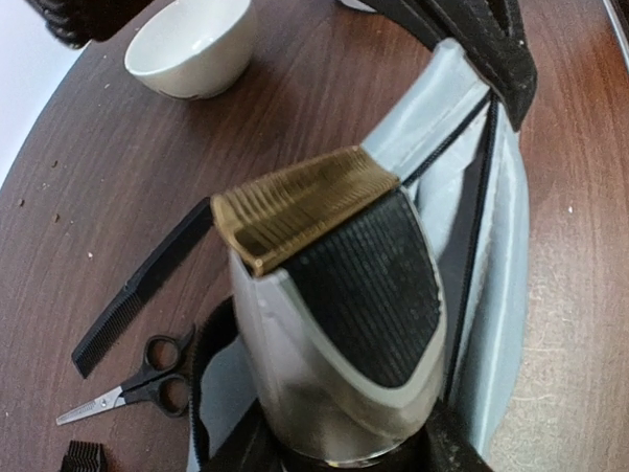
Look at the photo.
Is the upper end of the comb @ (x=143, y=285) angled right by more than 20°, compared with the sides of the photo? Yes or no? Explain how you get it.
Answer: Ends: upper (x=214, y=204); lower (x=76, y=370)
Result: yes
